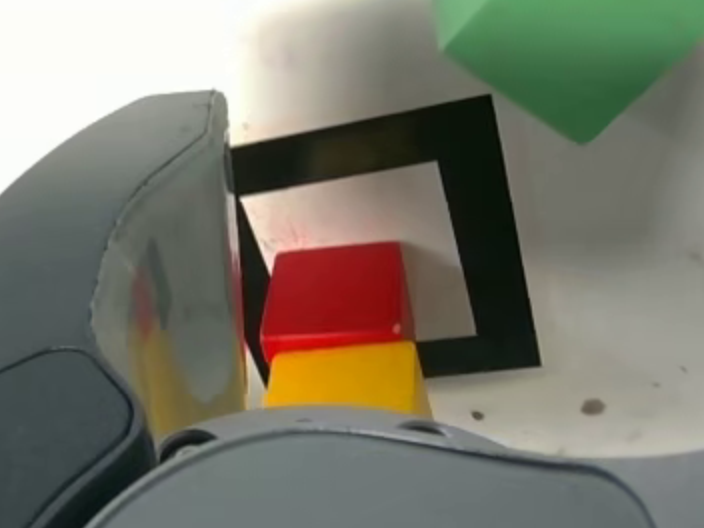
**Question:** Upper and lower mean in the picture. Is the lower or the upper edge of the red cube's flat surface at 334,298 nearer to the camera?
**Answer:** lower

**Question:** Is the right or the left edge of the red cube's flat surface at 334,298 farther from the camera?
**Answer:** left

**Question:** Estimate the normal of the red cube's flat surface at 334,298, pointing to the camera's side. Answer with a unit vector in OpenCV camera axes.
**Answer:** [-0.15, -0.77, -0.61]

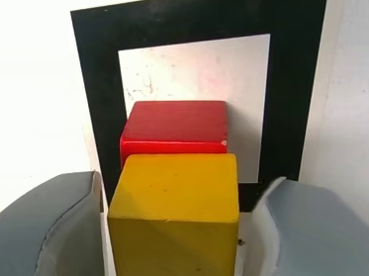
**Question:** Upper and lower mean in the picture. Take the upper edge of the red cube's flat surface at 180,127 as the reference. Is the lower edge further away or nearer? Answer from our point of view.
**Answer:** nearer

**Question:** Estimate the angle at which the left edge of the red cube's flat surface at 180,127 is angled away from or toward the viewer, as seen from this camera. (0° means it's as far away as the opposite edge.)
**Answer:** toward by 1°

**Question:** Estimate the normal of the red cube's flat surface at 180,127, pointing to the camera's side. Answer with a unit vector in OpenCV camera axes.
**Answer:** [0.02, -0.89, -0.45]

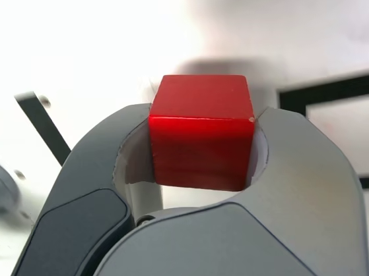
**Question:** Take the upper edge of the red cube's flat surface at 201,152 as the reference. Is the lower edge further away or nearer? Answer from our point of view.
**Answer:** further away

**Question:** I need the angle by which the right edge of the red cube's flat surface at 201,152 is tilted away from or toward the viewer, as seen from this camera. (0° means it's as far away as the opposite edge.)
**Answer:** toward by 4°

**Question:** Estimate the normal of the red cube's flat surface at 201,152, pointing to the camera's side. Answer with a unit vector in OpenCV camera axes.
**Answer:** [-0.10, 0.56, -0.82]

